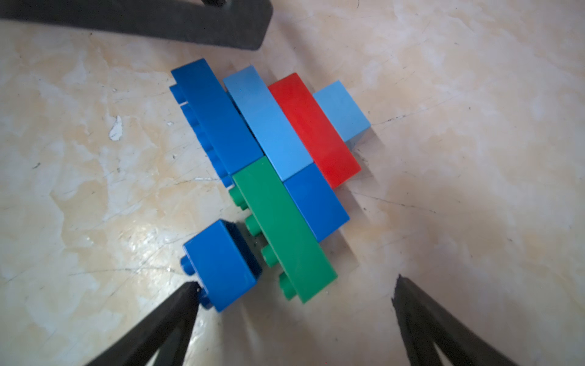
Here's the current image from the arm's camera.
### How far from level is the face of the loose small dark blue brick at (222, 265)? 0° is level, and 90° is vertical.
4 degrees

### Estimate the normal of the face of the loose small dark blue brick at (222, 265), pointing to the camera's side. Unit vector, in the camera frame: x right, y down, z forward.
x=0.11, y=-0.20, z=-0.97

